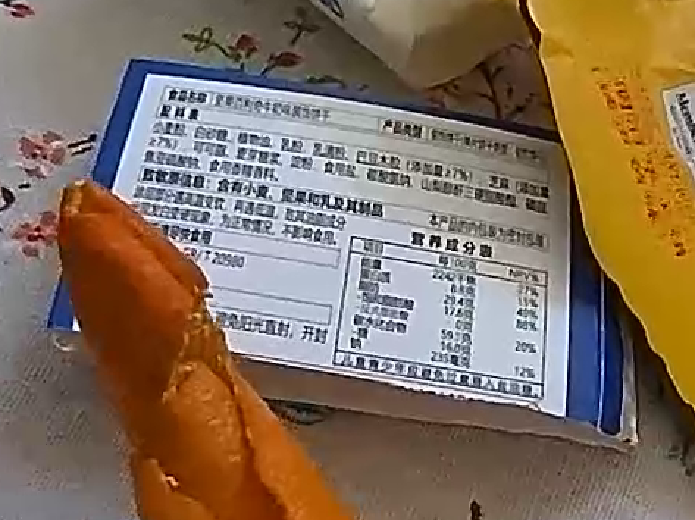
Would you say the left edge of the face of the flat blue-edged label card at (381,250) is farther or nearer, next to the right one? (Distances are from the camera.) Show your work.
Normal (right, down, forward): [0.11, -0.47, -0.88]
Result: Nearer
